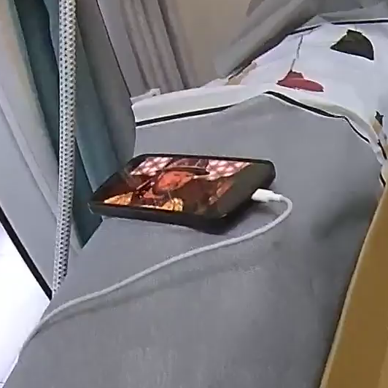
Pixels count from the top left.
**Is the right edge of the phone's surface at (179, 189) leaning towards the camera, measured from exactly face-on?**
yep

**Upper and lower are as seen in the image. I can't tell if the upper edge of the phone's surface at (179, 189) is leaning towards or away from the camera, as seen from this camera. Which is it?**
away

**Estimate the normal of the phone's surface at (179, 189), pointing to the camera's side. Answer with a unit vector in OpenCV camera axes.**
x=-0.31, y=-0.82, z=-0.49

